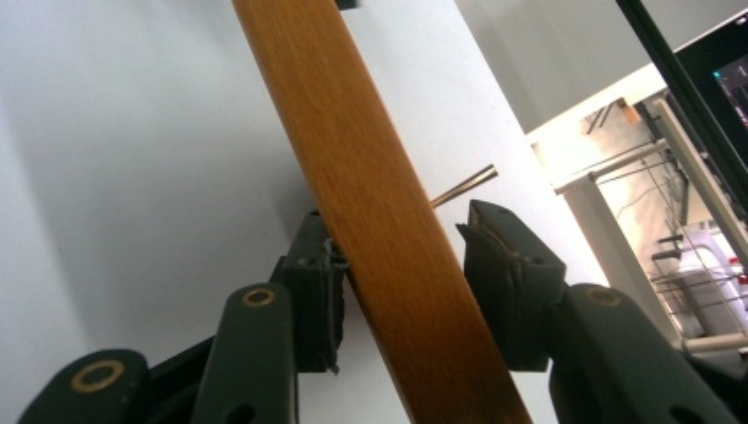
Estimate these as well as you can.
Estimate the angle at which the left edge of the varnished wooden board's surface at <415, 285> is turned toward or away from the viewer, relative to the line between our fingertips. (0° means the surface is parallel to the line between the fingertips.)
2° toward
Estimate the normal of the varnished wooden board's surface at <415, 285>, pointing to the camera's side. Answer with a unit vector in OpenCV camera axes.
(0.04, -0.22, -0.97)
